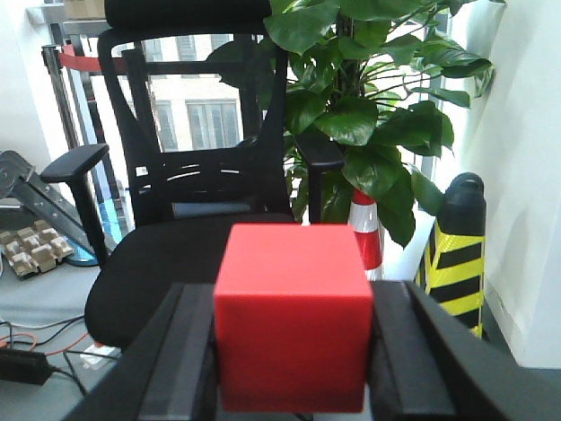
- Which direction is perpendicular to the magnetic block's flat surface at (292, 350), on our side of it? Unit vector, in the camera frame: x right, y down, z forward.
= [-0.01, 0.46, -0.89]
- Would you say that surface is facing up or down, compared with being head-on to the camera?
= down
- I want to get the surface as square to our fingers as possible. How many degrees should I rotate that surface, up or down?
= turn it up by 3 degrees
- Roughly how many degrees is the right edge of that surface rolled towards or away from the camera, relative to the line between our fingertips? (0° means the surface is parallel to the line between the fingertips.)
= 0 degrees
